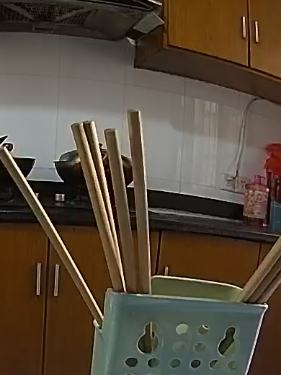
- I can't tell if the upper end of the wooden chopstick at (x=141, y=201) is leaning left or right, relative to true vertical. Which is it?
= Left.
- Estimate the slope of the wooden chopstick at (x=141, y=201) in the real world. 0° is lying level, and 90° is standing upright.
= 63°.
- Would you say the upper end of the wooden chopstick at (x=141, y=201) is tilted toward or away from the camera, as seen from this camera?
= Toward.
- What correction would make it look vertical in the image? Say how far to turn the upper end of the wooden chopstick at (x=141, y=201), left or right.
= Turn it right by 3°.
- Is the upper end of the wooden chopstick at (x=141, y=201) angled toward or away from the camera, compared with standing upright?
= Toward.
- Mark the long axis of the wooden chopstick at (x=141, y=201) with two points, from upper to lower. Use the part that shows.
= (x=134, y=110) and (x=144, y=293)
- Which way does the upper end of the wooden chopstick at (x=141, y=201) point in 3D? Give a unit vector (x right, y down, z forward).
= [-0.04, -0.91, -0.41]
